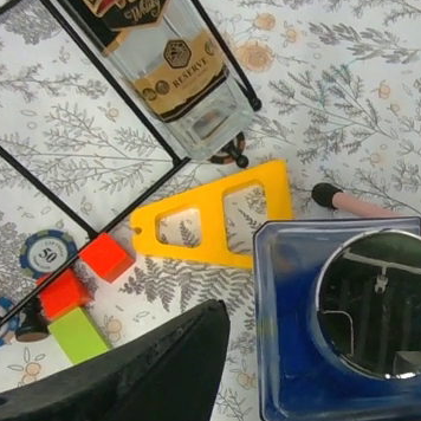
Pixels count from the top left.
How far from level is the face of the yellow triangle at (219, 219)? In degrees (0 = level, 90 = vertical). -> 1°
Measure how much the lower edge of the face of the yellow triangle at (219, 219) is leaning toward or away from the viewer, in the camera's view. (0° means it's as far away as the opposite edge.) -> 16° toward the viewer
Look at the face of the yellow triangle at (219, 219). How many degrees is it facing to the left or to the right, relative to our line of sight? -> 4° to the left
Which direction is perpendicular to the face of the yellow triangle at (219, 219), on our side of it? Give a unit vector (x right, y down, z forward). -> x=-0.09, y=-0.29, z=-0.95
